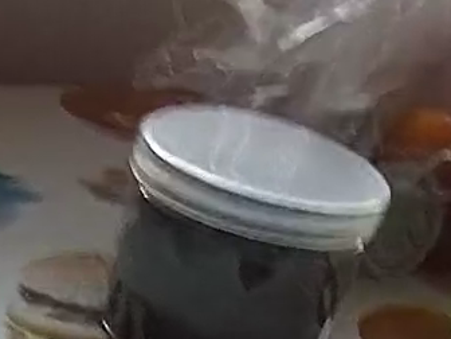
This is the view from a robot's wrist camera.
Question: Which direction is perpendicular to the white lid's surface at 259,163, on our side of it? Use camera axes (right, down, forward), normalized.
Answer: x=0.27, y=-0.87, z=-0.40

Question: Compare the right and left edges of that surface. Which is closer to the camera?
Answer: left

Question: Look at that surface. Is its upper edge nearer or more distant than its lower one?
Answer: more distant

